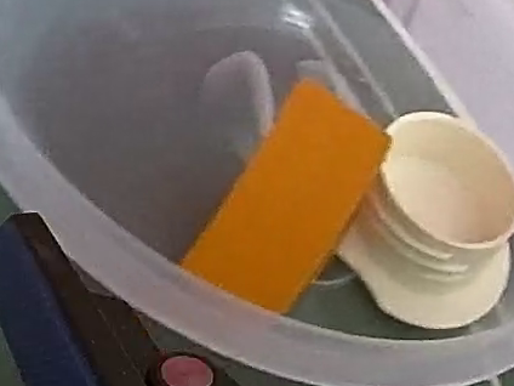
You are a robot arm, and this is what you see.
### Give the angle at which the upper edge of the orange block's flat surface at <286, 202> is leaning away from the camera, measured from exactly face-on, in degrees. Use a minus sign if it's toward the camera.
3

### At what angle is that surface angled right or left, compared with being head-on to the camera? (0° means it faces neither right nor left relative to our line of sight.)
1 deg left

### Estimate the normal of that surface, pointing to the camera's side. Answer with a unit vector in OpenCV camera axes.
[-0.06, -0.06, -1.00]

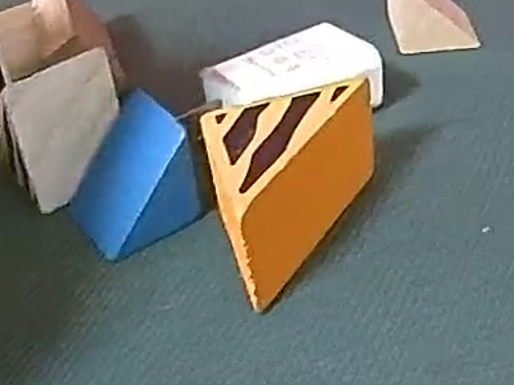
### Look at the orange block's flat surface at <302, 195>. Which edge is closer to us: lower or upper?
upper

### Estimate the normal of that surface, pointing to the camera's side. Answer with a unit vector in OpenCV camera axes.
[0.82, 0.18, -0.55]

